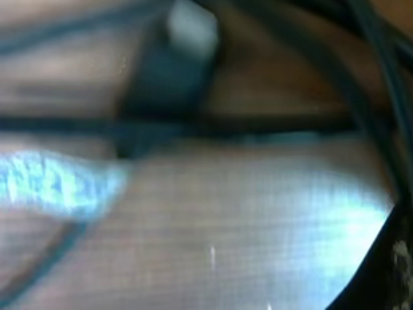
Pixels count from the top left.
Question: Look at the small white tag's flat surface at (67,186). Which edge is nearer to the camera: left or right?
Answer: Right.

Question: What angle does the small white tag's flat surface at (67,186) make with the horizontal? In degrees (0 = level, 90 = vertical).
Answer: 2°.

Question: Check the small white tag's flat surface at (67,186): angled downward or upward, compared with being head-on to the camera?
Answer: Down.

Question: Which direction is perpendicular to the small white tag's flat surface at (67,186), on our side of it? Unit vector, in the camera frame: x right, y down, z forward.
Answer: (-0.30, 0.56, -0.77)

